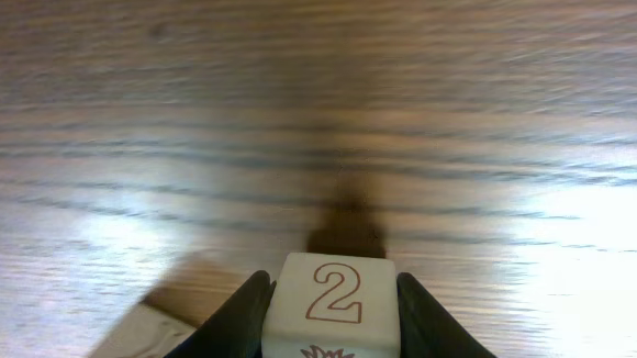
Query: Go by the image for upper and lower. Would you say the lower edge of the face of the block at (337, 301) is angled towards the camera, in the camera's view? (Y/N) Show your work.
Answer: Normal (right, down, forward): [-0.03, -0.88, -0.47]
Result: Y
